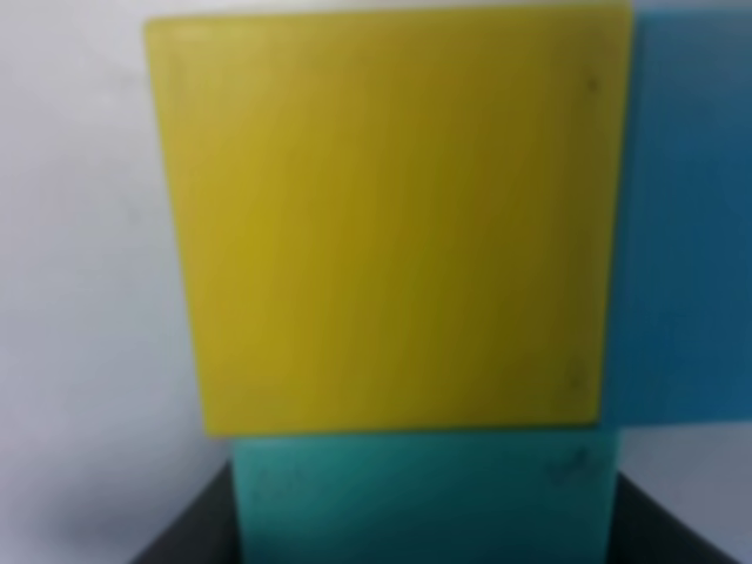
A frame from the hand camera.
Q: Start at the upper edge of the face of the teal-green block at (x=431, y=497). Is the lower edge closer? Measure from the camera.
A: No
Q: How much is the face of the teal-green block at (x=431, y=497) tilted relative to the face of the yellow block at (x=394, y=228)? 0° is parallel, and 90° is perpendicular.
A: 1 deg
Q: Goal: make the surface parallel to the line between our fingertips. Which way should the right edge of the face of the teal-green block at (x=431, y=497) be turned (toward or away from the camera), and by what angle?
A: Turn it 1 deg toward the camera
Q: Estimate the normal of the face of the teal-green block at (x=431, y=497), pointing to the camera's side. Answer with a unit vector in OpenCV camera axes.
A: [0.02, 0.33, -0.94]
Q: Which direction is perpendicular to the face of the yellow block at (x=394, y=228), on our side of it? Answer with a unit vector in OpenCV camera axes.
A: [0.04, 0.33, -0.94]
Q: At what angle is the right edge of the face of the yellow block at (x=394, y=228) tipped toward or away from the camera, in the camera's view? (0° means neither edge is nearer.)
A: 4 deg away
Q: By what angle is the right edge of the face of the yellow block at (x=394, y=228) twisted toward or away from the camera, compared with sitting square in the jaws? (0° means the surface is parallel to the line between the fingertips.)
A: 2 deg away
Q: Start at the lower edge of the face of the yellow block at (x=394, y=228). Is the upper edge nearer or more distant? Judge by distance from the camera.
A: Nearer
